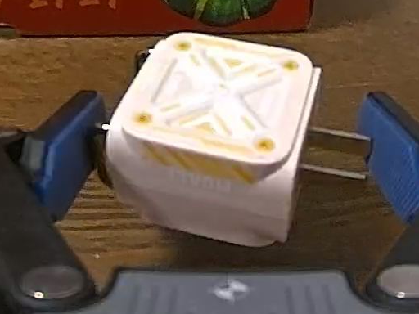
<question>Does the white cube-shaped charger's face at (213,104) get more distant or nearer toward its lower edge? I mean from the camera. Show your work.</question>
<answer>Normal (right, down, forward): [-0.01, -0.65, -0.76]
Result: nearer</answer>
